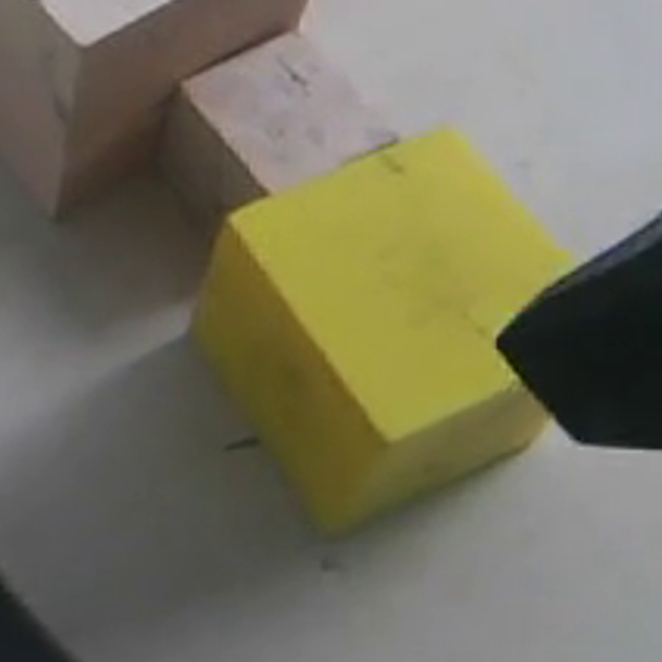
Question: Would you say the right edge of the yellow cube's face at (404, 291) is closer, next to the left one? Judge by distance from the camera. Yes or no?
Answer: no

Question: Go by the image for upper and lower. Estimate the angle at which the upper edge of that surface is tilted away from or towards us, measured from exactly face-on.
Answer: away by 28°

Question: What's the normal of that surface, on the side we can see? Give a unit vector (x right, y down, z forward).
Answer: (0.22, -0.43, -0.87)

